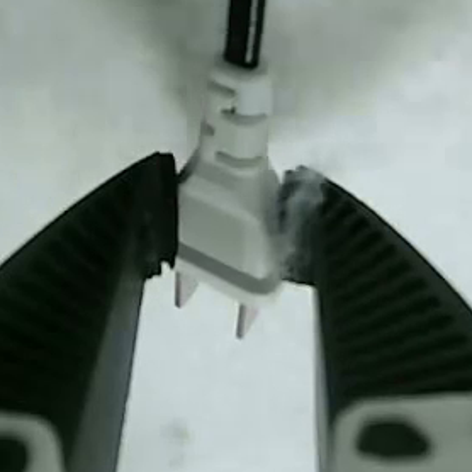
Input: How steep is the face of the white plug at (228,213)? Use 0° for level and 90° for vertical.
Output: 22 deg
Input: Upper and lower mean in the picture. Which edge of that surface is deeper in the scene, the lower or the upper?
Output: the lower edge
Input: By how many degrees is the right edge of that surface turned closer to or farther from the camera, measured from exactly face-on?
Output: 25 deg closer to the camera
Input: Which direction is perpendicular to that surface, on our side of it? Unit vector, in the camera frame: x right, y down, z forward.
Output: [-0.37, 0.42, -0.83]
